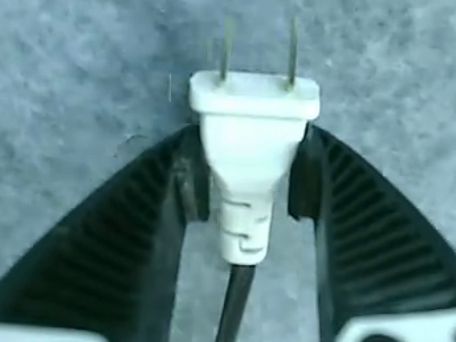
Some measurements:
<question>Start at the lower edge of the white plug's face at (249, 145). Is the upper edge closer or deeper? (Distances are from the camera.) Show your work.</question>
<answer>Normal (right, down, forward): x=-0.05, y=0.52, z=-0.85
Result: Closer.</answer>
